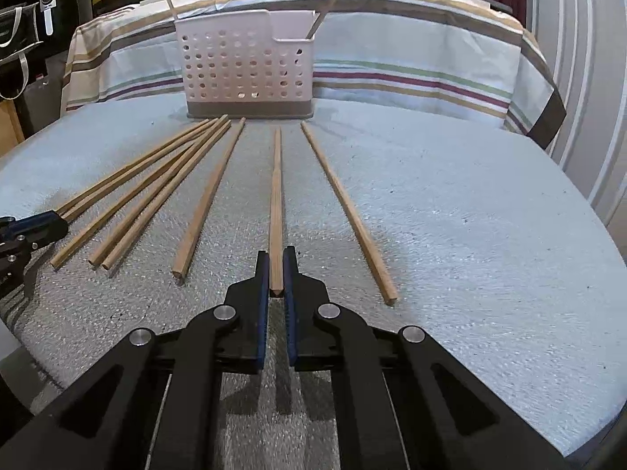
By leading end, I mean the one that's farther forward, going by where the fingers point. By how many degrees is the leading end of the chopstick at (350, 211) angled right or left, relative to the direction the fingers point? 7° left
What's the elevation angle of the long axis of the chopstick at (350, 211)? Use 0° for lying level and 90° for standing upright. 1°
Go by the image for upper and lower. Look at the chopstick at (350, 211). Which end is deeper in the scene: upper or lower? upper
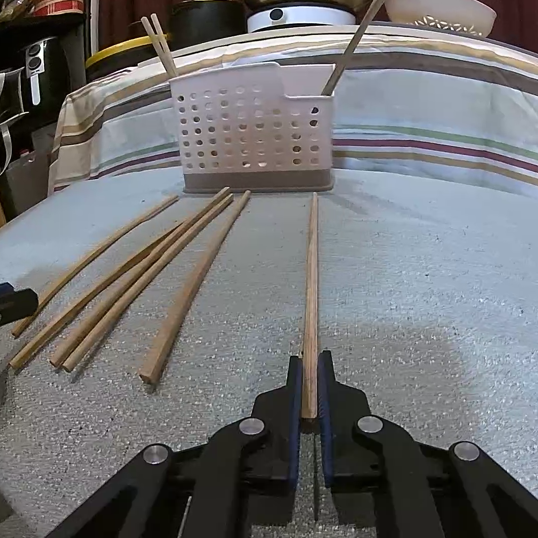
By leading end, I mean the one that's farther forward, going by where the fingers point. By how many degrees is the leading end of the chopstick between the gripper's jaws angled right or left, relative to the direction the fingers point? 1° right
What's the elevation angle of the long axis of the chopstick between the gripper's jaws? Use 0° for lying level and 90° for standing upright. 0°
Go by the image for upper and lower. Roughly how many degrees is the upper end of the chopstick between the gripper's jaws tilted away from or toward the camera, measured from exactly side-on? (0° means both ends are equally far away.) 60° away
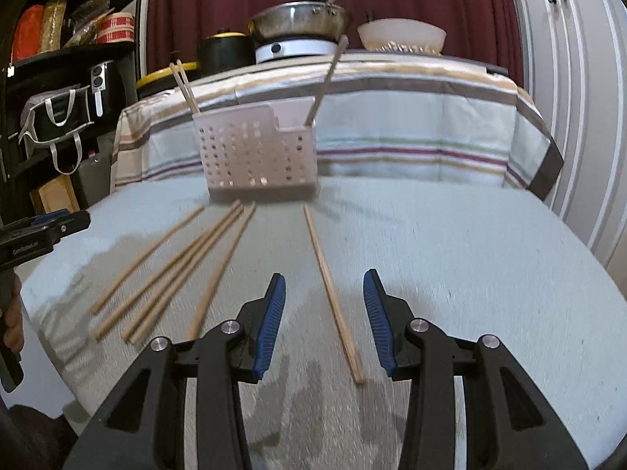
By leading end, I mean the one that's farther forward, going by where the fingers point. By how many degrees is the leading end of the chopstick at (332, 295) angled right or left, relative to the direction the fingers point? 11° left
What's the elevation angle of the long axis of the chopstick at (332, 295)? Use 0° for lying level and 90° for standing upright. 1°
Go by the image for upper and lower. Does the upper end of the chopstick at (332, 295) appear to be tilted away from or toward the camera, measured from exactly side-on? away
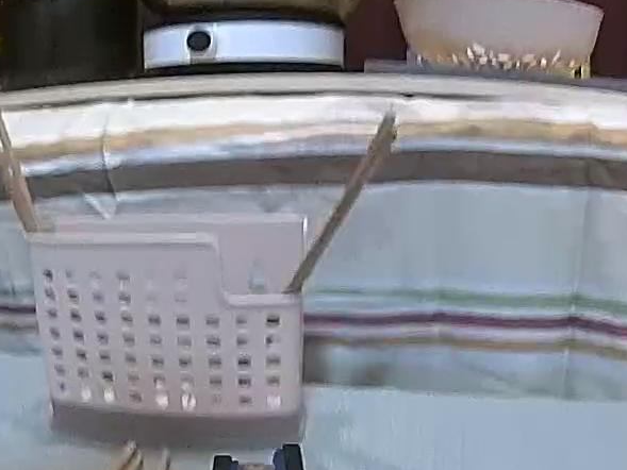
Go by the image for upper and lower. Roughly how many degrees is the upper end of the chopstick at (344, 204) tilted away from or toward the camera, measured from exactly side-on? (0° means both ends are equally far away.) 32° toward
